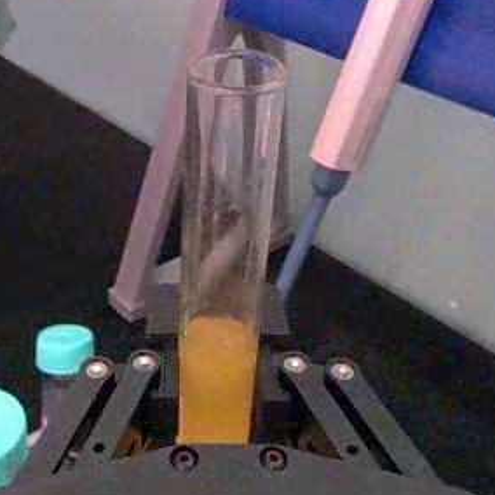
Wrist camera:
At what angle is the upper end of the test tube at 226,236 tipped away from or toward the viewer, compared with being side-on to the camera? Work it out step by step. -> Ends: upper 237,49; lower 212,445
Axis, lower to upper (right, down, forward): [0.07, -0.80, -0.59]
Result: 39° toward the viewer
